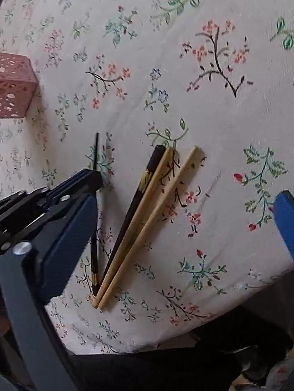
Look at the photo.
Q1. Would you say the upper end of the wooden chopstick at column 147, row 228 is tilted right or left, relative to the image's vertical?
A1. right

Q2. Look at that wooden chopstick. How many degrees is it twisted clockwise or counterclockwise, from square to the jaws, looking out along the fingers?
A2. clockwise by 27 degrees

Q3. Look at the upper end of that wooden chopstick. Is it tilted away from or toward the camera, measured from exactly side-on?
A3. toward the camera

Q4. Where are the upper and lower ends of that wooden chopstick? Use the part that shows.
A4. column 196, row 145 and column 97, row 308

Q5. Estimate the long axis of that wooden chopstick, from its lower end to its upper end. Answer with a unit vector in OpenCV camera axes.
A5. [0.40, -0.73, -0.56]

